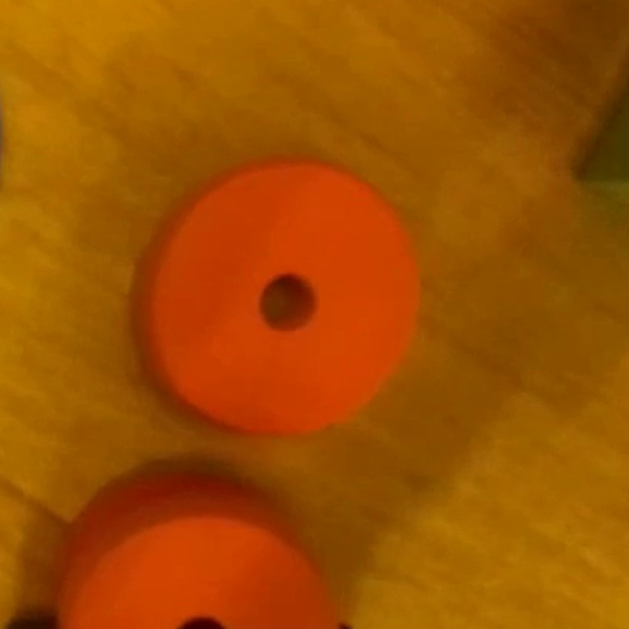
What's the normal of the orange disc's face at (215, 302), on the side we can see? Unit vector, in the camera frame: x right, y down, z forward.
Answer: x=0.30, y=0.16, z=-0.94
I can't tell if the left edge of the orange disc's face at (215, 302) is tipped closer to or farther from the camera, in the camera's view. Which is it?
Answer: Closer
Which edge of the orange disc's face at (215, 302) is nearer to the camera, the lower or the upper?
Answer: Upper
